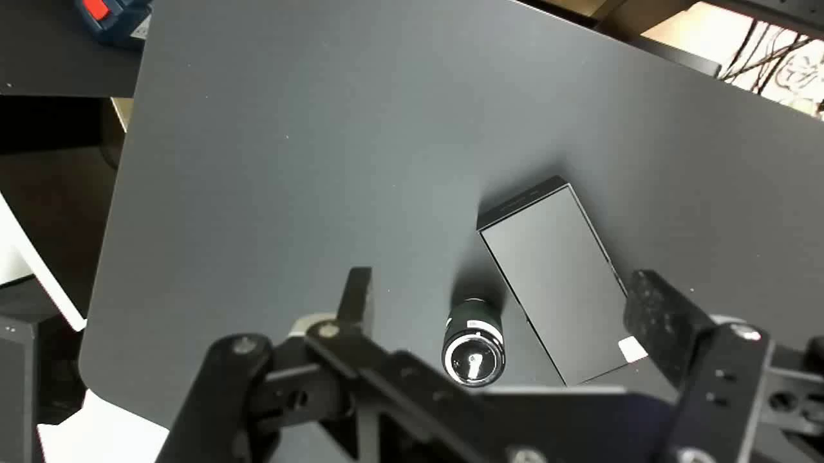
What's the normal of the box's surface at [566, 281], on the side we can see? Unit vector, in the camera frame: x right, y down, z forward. (-0.12, 0.22, -0.97)
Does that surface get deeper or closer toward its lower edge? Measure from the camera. Deeper
